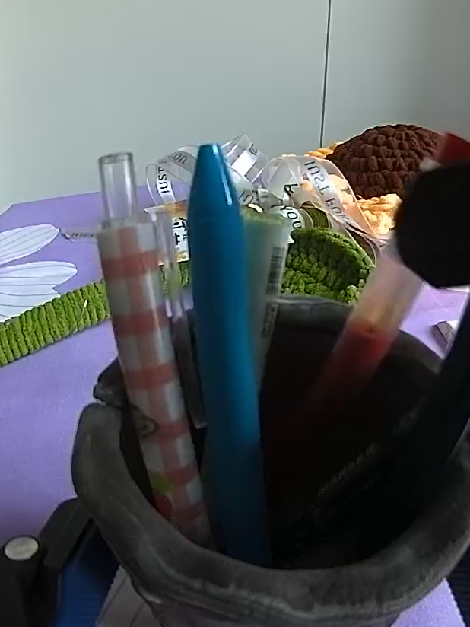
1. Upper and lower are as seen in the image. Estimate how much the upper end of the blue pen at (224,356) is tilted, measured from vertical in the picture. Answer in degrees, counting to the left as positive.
4
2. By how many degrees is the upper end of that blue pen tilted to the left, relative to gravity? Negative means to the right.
1
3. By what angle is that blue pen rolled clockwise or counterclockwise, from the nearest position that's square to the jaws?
3 degrees counterclockwise
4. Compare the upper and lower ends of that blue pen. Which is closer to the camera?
the upper end
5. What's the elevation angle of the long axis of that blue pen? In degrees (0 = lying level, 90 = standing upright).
65 degrees
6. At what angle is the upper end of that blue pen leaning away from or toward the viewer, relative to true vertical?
25 degrees away from the viewer
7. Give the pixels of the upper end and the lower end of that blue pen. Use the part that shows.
(214,144) and (244,567)
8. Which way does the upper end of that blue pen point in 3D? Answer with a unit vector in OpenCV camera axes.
[-0.06, -0.99, -0.16]
